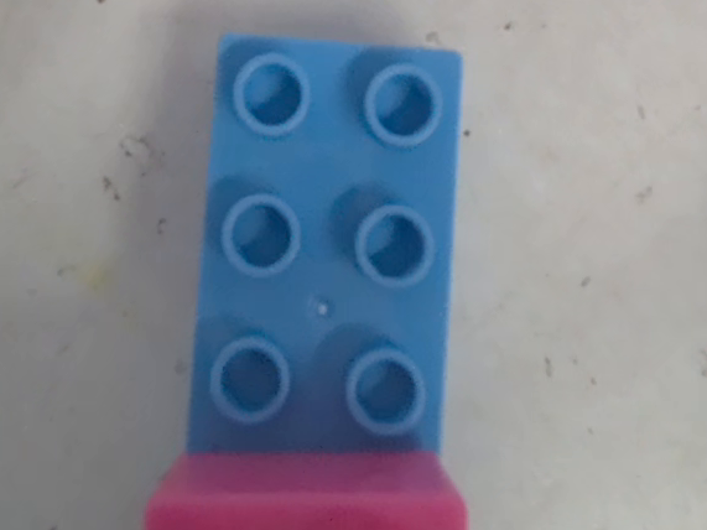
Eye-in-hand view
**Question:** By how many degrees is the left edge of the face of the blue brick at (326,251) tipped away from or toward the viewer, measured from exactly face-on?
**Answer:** 0 degrees.

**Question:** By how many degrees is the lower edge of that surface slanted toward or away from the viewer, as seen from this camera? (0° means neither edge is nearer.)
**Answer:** Away by 4 degrees.

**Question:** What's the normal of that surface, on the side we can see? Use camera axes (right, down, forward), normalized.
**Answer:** x=0.03, y=0.08, z=-1.00

